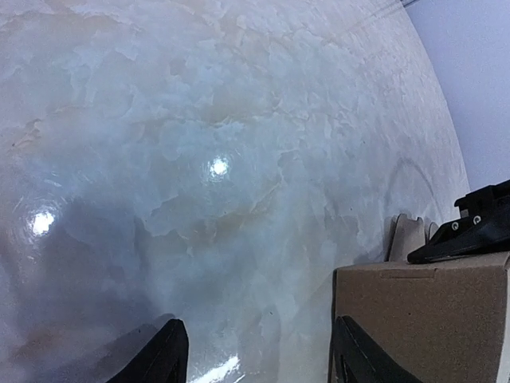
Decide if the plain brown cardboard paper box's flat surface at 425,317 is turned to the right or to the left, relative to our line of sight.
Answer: left
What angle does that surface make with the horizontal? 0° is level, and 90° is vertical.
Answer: 84°
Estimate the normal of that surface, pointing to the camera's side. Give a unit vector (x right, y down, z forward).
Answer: x=-0.87, y=-0.13, z=-0.48
